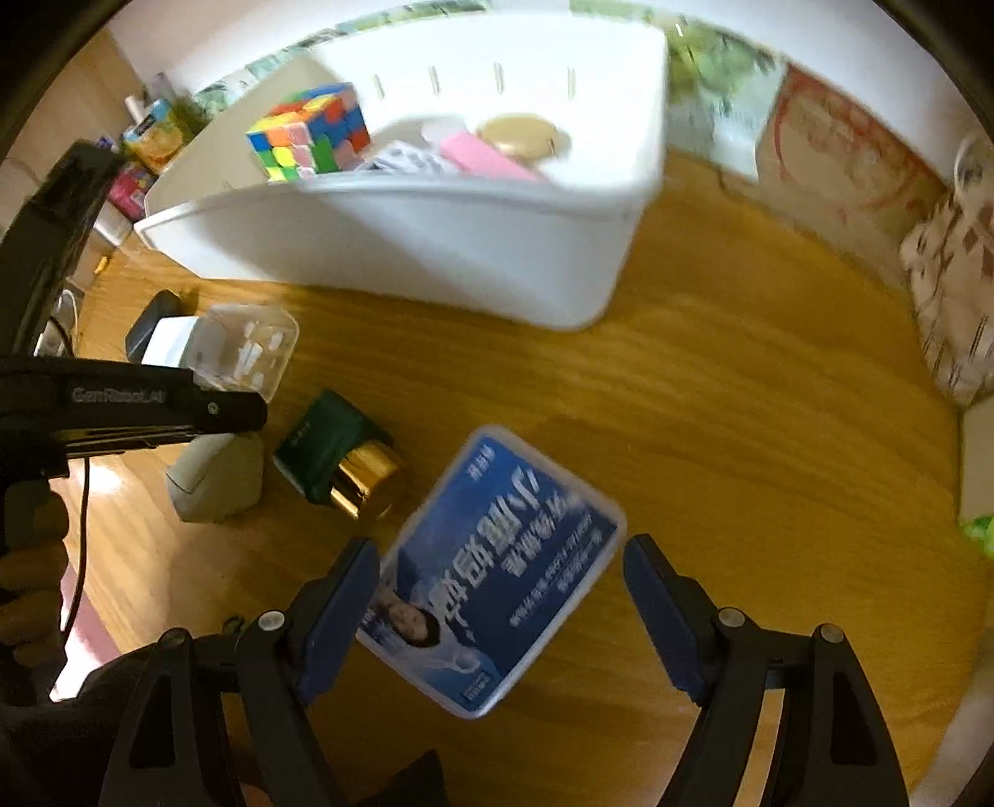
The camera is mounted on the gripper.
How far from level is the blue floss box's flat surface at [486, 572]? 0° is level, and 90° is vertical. 1 degree
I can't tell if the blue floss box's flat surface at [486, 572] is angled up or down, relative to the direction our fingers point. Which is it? Up
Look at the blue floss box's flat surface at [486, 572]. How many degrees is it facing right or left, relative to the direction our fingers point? Left by 5 degrees
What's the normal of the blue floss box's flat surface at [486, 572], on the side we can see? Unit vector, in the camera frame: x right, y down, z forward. x=-0.09, y=-0.31, z=-0.95
